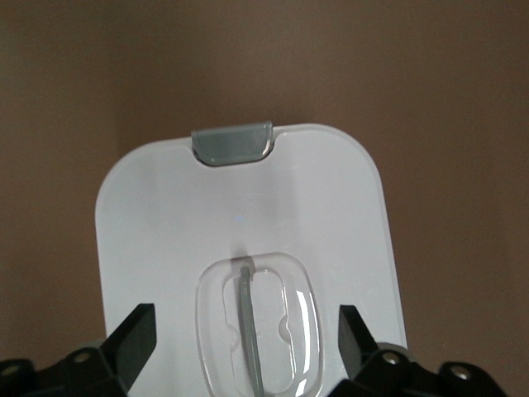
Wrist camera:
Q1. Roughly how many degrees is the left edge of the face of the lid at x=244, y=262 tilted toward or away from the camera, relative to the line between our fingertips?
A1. toward by 1 degree

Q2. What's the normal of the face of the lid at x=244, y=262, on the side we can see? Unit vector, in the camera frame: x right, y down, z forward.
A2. (0.01, -0.04, -1.00)

